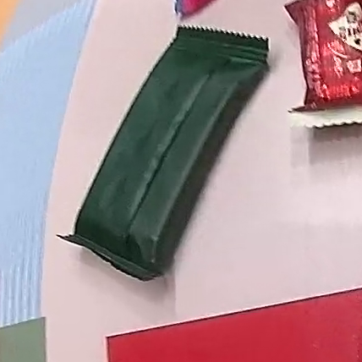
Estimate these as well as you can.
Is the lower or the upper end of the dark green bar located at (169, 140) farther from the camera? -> Upper
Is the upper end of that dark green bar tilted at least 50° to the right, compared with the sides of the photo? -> Nope
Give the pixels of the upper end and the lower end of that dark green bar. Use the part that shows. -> (242, 22) and (111, 266)
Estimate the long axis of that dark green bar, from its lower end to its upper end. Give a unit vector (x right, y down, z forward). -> [0.45, -0.87, 0.19]
